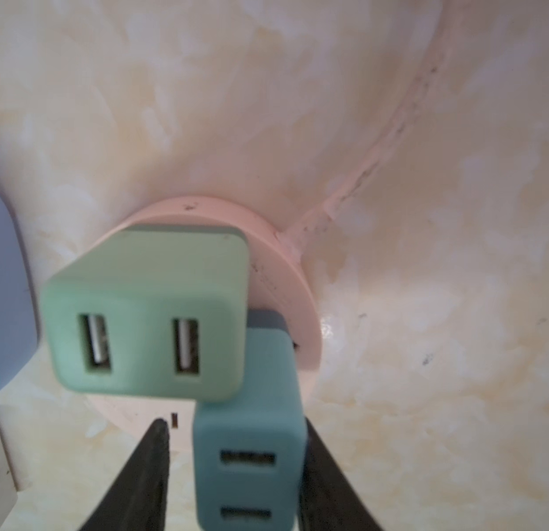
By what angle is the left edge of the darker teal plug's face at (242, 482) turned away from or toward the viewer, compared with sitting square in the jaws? away by 4 degrees
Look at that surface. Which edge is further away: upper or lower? lower
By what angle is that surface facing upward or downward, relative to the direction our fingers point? up by 6 degrees
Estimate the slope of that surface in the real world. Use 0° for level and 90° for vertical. 1 degree
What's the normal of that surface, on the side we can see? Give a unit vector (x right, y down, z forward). (0.09, 0.35, -0.93)
